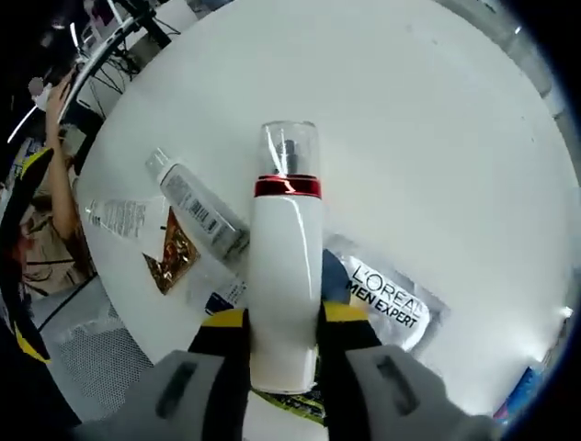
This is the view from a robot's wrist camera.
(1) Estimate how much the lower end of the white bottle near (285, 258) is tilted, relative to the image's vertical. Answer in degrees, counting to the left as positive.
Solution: 2
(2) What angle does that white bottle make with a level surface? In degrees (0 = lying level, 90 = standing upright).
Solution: 2 deg.
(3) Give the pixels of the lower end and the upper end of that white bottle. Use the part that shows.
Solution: (281, 393) and (288, 121)
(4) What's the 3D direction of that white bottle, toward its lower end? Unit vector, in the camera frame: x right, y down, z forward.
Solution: [-0.02, 0.99, -0.14]
